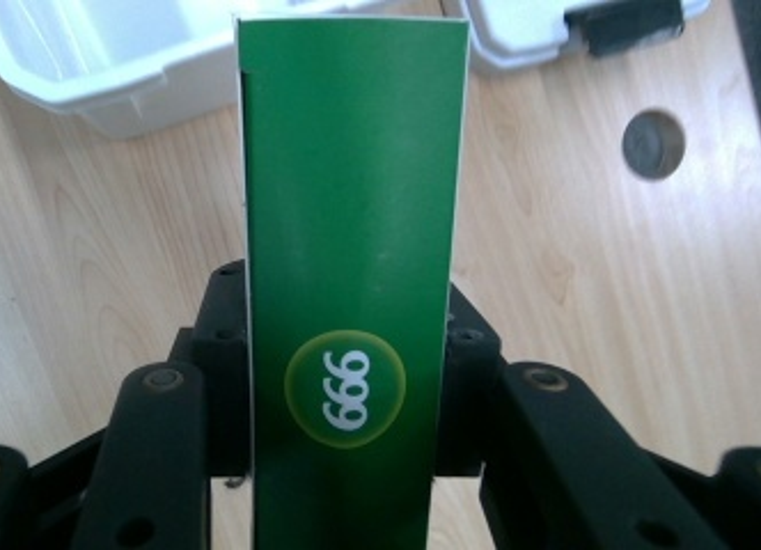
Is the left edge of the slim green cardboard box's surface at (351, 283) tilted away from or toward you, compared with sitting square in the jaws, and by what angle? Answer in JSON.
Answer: {"direction": "none", "degrees": 0}
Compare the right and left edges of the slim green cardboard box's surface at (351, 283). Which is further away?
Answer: the right edge
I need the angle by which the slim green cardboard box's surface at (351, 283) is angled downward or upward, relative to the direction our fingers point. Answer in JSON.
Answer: {"direction": "up", "degrees": 3}
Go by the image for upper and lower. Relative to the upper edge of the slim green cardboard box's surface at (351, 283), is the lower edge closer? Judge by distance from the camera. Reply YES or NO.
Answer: NO
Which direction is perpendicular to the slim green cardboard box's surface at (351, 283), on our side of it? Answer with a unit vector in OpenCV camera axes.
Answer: (0.19, 0.25, -0.95)
